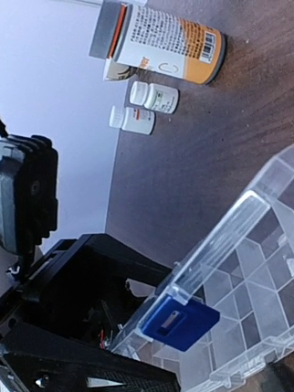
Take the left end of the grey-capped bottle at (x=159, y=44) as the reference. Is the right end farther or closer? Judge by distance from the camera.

Farther.

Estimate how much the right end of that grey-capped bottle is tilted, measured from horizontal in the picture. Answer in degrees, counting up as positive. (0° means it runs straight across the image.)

-16

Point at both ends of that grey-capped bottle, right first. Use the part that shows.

(x=222, y=64) and (x=95, y=27)

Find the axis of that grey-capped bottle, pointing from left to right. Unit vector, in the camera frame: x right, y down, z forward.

[0.95, 0.16, 0.27]

